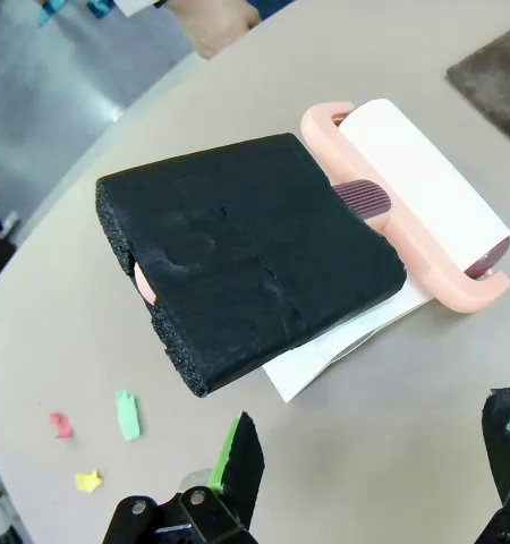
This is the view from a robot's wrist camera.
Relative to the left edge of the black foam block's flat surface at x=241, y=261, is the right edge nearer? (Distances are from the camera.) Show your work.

Normal (right, down, forward): [0.21, -0.49, -0.85]
Result: No.

